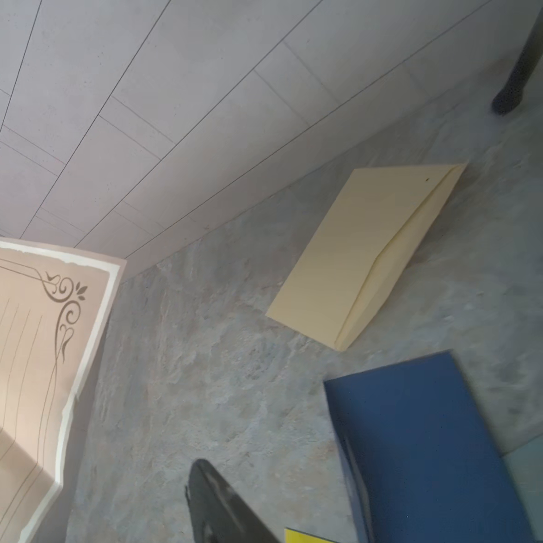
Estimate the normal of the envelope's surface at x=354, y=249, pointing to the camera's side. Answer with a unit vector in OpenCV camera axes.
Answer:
[-0.56, -0.42, -0.72]
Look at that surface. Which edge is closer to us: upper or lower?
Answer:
lower
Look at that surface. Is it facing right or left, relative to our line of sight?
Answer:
left
